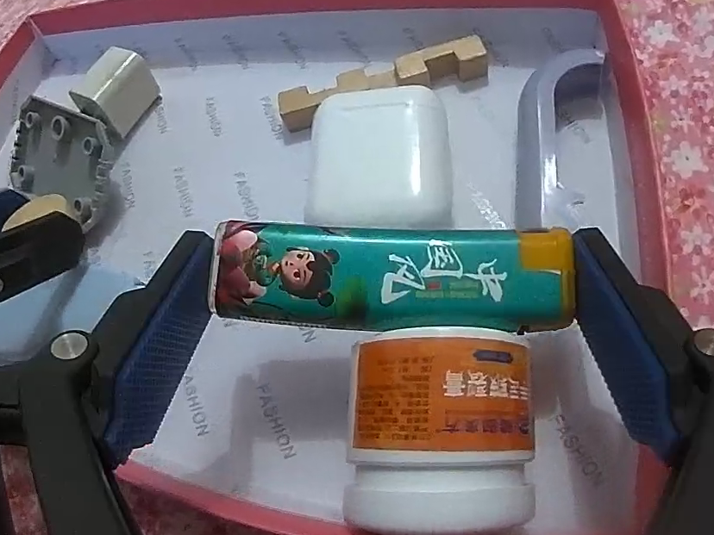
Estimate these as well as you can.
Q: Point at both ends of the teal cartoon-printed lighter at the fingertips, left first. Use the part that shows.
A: (x=211, y=266) and (x=578, y=280)
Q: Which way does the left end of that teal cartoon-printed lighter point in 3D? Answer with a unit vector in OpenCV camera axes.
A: (-0.99, -0.05, 0.11)
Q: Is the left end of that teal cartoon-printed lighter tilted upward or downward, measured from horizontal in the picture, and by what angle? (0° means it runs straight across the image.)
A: 2° up
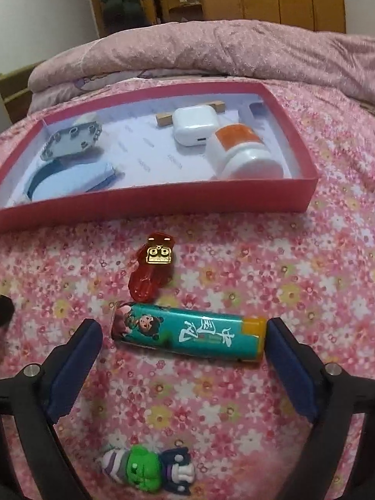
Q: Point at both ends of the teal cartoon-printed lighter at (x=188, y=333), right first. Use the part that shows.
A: (x=264, y=342) and (x=112, y=318)
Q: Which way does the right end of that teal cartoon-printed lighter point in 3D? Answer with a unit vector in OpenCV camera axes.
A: (0.98, 0.11, -0.15)
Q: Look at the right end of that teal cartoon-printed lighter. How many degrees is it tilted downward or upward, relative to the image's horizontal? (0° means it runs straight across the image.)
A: 9° down
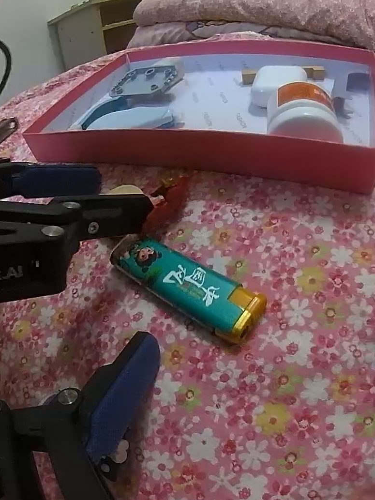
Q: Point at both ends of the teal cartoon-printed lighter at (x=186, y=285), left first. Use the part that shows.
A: (x=119, y=240) and (x=255, y=327)
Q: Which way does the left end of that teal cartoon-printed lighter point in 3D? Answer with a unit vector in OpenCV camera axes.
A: (-0.74, -0.42, 0.53)
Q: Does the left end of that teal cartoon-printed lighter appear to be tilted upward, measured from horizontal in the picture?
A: Yes
